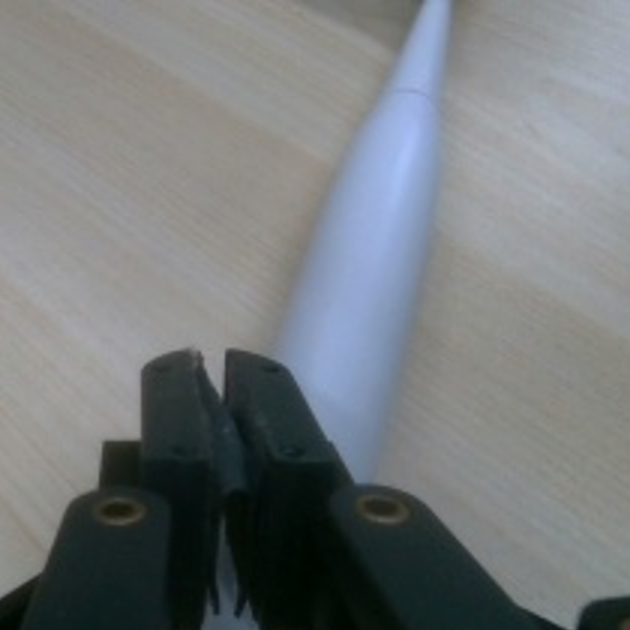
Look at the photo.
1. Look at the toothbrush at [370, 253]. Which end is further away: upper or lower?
The upper end.
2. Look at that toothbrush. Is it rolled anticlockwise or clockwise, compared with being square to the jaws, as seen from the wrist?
Clockwise.
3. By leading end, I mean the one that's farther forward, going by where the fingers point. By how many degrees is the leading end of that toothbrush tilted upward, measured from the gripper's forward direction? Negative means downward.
44
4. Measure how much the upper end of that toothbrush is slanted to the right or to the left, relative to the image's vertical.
To the right by 12°.
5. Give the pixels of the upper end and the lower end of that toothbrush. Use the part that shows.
[423, 0] and [322, 472]
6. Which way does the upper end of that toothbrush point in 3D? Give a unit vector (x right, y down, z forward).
[0.19, -0.80, 0.57]
